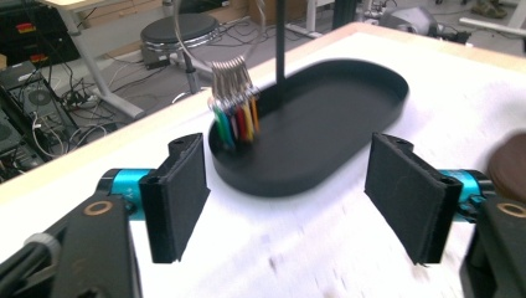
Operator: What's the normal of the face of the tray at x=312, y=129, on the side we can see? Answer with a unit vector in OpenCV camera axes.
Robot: [-0.06, -0.73, -0.68]
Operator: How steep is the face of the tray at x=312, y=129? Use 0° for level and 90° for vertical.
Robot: 1 deg.
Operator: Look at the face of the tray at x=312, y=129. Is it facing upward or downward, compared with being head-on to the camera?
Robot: Upward.
